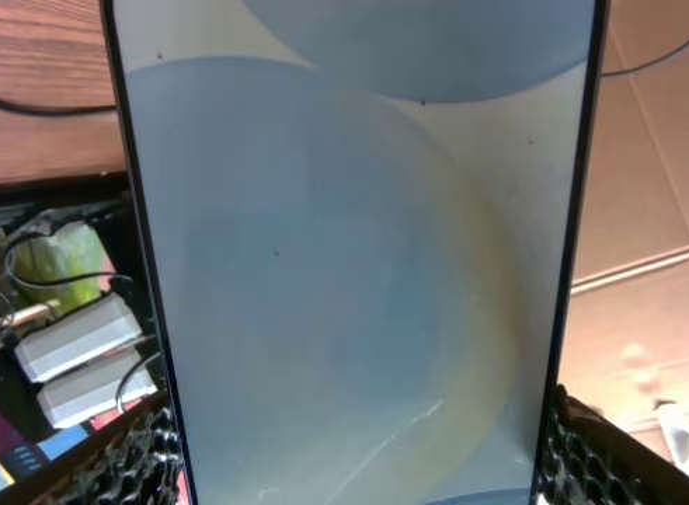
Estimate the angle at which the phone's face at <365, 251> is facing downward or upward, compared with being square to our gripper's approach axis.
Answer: 9° up.
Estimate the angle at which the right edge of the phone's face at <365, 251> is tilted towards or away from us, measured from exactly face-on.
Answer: 1° towards.
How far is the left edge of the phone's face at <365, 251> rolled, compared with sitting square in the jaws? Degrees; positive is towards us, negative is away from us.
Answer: -1
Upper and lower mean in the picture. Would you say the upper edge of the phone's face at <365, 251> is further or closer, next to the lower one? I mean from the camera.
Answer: Closer.
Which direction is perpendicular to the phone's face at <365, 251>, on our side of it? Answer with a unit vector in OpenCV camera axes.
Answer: [-0.07, 0.29, -0.96]
